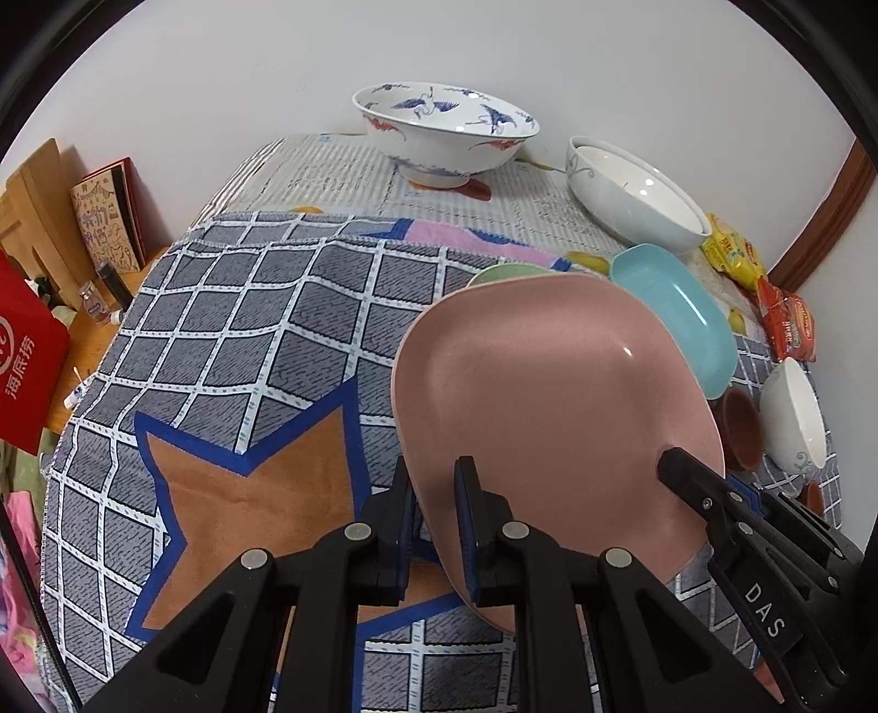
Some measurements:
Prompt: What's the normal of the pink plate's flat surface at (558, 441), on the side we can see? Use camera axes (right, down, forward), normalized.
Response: [0.13, -0.45, -0.88]

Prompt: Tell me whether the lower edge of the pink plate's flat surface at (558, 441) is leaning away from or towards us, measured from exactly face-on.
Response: Towards us.

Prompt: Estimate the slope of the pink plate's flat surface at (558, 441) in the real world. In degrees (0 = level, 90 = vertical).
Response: 6°.

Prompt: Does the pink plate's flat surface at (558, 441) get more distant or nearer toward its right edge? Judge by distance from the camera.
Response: More distant.

